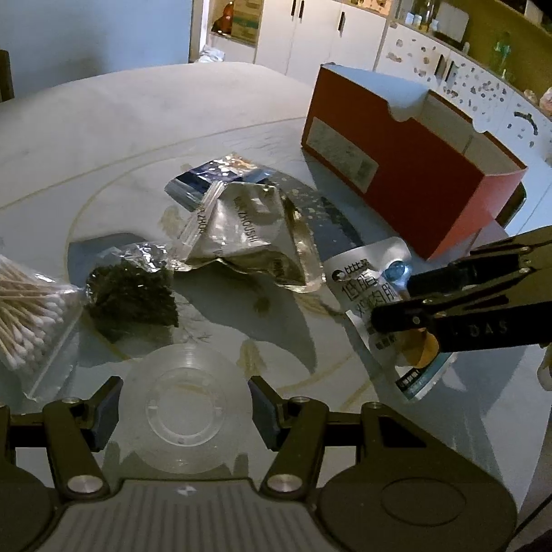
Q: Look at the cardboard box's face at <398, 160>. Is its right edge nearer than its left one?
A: yes
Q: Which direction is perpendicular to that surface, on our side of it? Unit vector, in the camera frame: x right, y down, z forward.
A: [-0.78, 0.30, -0.56]
